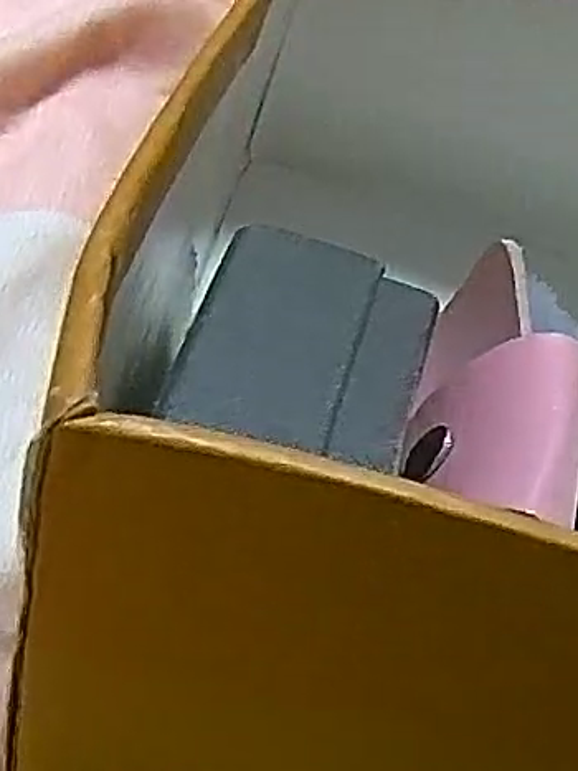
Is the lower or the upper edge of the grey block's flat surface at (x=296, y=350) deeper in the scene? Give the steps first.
Normal (right, down, forward): x=0.30, y=-0.67, z=-0.68
Result: The upper edge.
